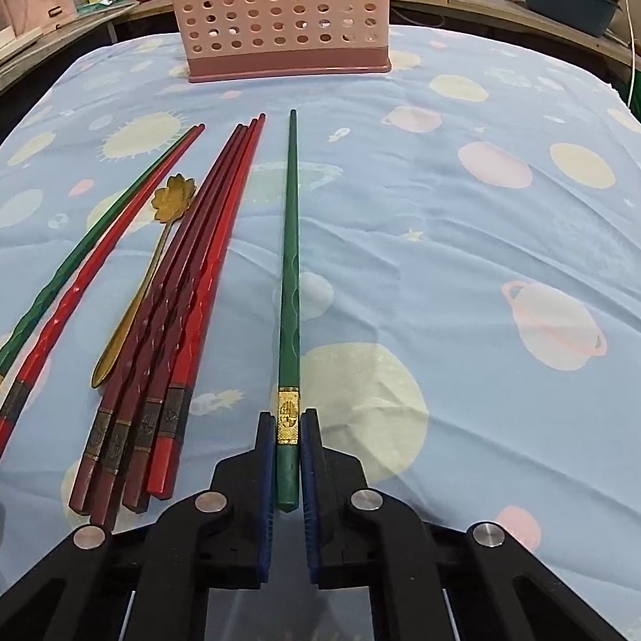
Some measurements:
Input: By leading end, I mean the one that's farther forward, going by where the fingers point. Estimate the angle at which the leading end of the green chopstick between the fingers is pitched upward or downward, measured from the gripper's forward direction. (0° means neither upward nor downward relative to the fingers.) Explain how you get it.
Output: Ends: upper x=292, y=110; lower x=287, y=511
Axis, lower to upper (right, down, forward): [-0.03, -0.81, 0.59]
Fingers: [-0.08, -0.24, 0.97]
Result: up by 40 degrees
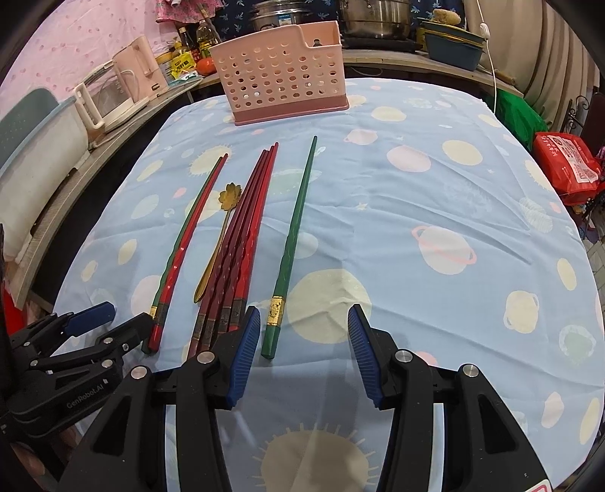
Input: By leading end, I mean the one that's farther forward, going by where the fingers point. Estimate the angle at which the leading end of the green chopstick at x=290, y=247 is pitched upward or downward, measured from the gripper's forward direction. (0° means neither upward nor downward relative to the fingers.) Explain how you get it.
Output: Ends: upper x=315, y=135; lower x=267, y=358
Axis, lower to upper (right, down, forward): [0.15, -0.81, 0.56]
Fingers: [0.00, -0.22, 0.98]
Result: up by 42 degrees
